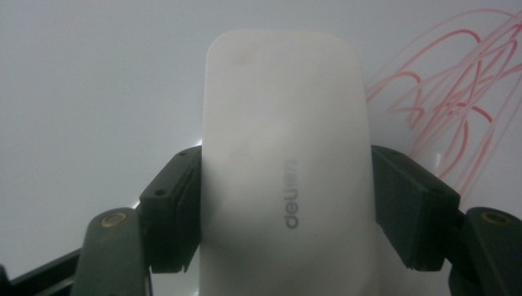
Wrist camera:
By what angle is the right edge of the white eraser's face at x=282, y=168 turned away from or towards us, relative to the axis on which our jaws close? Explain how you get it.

Normal (right, down, forward): [0.03, -0.22, -0.97]
Line between the fingertips: [1.00, 0.01, 0.00]
Result: 2° away from us

